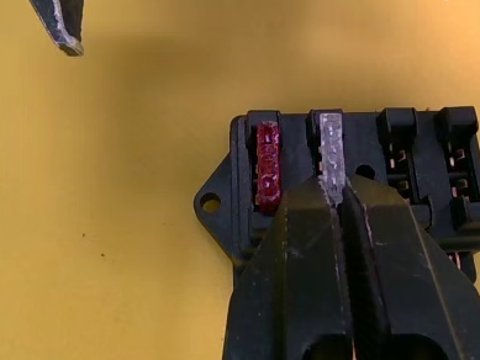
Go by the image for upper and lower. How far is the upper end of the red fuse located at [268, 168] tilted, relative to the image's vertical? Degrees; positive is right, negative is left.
0

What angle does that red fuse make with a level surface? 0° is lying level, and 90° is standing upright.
7°.

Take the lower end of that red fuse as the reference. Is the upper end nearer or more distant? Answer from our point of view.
More distant.

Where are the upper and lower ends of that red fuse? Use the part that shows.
[268, 122] and [268, 213]

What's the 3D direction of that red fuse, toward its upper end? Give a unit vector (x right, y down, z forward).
x=0.01, y=-0.98, z=0.21

